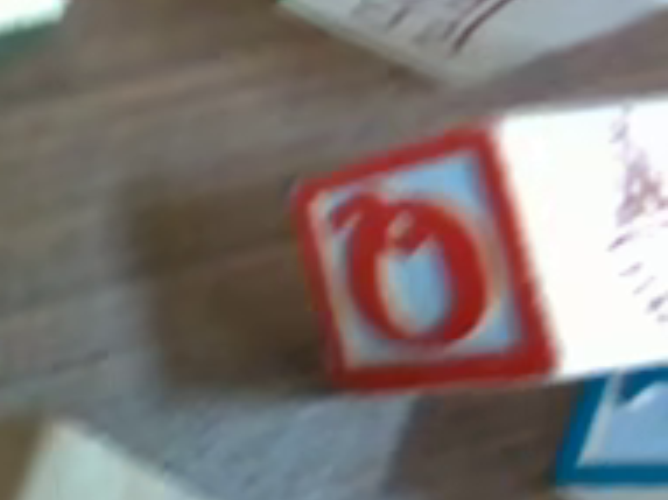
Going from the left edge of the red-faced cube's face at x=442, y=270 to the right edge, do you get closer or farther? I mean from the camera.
closer
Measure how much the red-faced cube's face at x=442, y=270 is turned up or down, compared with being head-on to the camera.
down by 7°
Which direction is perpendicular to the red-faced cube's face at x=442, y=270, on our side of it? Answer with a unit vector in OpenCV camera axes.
[-0.71, 0.08, -0.70]
